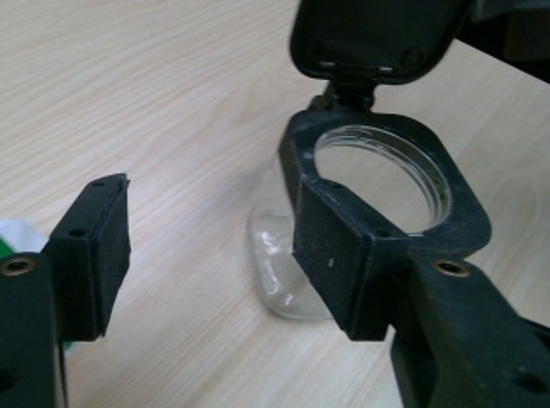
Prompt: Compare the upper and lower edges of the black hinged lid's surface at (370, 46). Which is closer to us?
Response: Upper

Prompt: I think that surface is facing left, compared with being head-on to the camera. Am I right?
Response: Nope

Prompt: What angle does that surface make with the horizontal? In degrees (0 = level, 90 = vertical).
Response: 74 degrees

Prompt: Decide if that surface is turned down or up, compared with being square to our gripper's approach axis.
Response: Down

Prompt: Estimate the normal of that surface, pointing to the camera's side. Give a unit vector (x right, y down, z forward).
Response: x=0.21, y=0.62, z=-0.75

